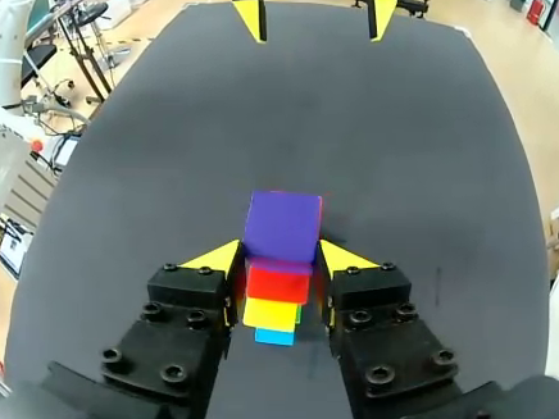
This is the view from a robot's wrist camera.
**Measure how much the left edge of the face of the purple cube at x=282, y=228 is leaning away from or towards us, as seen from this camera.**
3 degrees away

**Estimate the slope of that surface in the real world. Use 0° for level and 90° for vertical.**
2 degrees

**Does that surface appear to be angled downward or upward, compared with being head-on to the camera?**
Up

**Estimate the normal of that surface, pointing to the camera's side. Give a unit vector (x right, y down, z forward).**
[-0.07, -0.36, -0.93]

